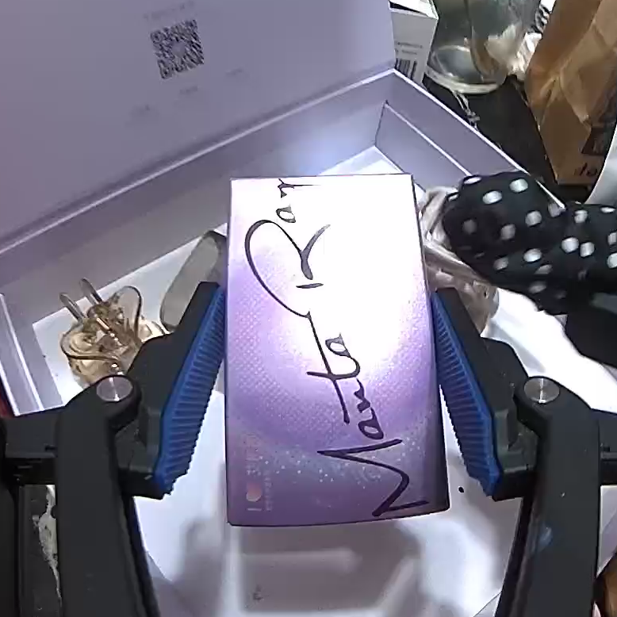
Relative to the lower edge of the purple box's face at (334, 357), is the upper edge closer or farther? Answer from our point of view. farther
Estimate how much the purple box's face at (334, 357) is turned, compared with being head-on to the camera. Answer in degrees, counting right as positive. 4
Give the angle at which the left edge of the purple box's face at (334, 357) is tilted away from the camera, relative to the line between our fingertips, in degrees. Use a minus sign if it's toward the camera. -2
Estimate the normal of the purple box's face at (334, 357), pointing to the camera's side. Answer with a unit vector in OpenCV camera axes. [0.02, -0.25, -0.97]
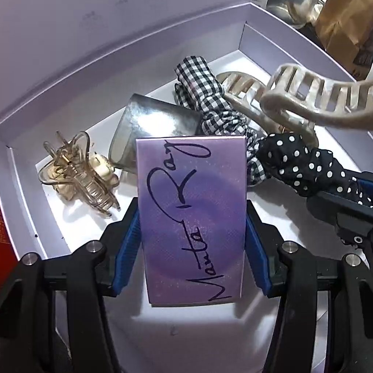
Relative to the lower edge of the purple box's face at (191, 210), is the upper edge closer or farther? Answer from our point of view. closer
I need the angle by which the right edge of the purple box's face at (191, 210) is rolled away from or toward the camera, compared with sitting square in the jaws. 0 degrees
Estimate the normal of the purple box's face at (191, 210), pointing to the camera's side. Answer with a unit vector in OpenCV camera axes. [0.00, 0.17, -0.99]
